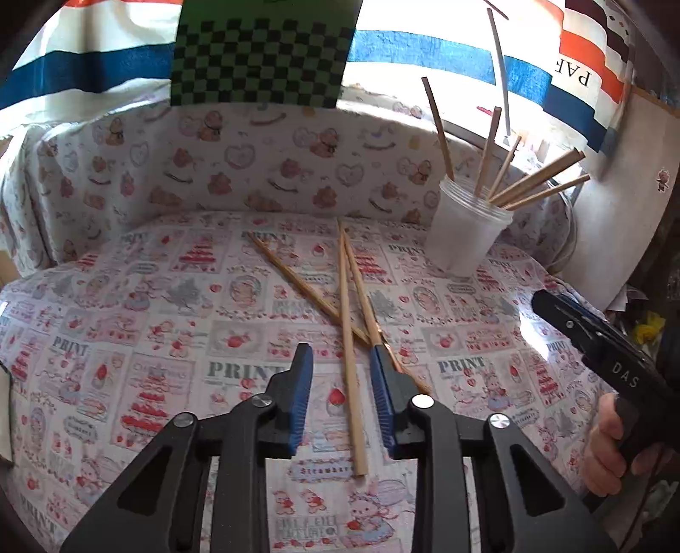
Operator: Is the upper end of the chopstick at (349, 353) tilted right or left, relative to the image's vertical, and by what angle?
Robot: Left by 5°.
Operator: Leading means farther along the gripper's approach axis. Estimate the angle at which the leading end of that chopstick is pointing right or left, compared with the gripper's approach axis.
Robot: Left by 3°.
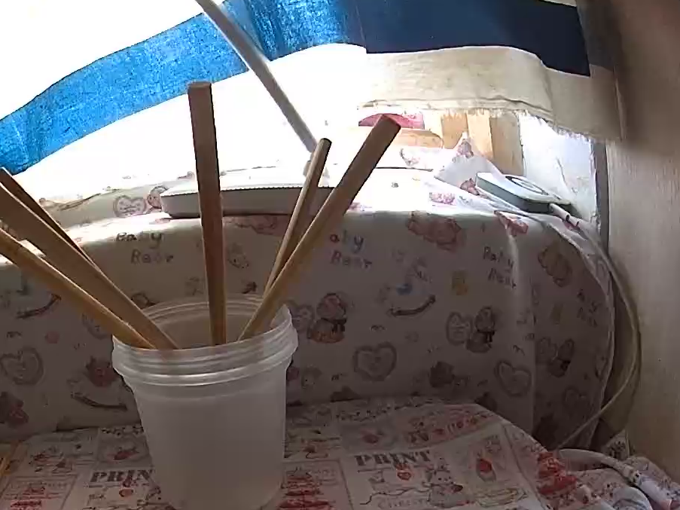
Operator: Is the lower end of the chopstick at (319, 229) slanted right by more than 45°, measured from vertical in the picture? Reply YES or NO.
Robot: NO
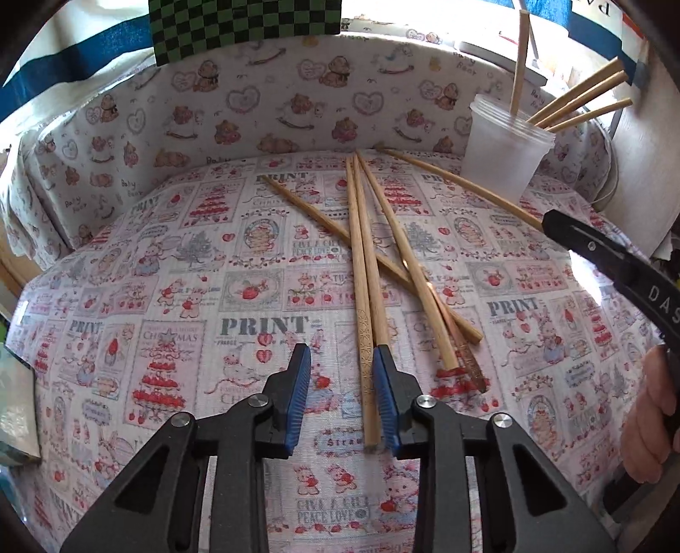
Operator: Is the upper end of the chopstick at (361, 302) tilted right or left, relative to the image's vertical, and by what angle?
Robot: Left by 4°.
